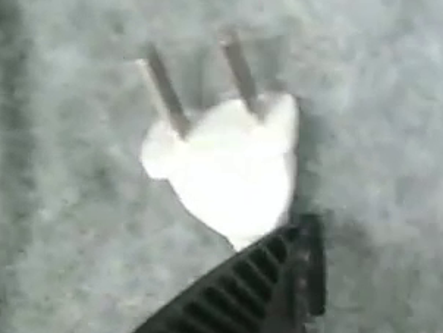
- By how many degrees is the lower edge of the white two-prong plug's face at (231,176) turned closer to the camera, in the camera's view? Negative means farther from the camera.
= -25
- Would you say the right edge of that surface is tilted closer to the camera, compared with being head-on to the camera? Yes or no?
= Yes.
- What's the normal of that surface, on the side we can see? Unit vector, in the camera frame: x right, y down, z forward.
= (-0.21, 0.41, -0.89)
